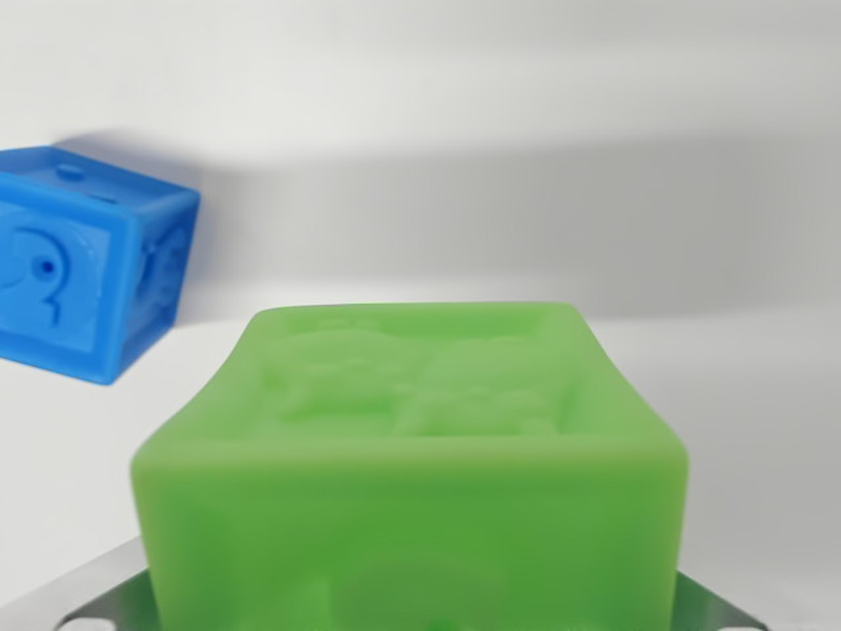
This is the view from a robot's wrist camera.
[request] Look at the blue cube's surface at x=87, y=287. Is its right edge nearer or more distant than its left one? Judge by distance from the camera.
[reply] nearer
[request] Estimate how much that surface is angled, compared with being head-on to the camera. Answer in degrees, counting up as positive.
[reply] -14
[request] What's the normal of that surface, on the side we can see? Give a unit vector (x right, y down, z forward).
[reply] x=-0.08, y=0.25, z=-0.97
